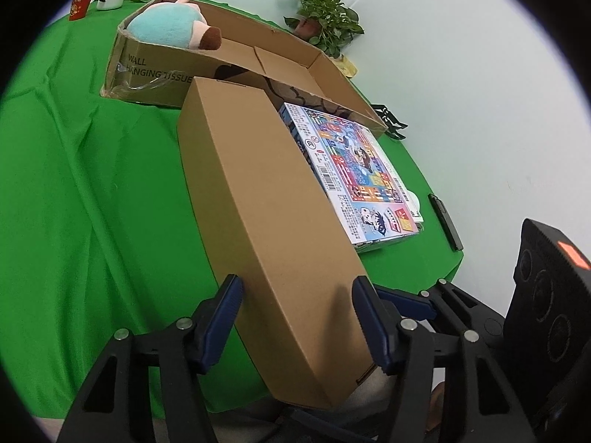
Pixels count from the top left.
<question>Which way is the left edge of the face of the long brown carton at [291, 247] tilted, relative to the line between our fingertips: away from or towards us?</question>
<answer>Towards us</answer>
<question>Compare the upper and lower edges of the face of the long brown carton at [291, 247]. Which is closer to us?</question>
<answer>The lower edge</answer>
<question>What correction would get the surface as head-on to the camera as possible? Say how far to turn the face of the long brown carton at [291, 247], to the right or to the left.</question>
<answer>Turn it 33 deg to the left</answer>
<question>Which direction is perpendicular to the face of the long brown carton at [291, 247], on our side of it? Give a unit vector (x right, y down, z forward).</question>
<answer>[0.51, -0.50, -0.70]</answer>
